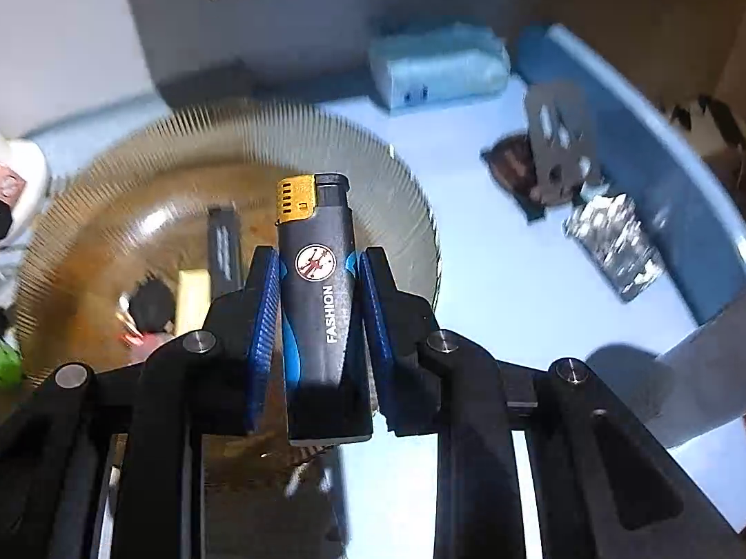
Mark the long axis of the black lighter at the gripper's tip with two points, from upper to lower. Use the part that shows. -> [312, 174] and [329, 445]
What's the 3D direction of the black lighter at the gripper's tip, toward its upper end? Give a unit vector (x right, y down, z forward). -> (-0.11, -0.94, 0.32)
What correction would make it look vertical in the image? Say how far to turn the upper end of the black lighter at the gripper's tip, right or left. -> turn it 3 deg right
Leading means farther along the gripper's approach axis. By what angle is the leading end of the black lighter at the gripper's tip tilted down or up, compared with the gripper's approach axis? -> 39 deg up
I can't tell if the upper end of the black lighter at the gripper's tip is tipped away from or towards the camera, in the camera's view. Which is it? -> away from the camera
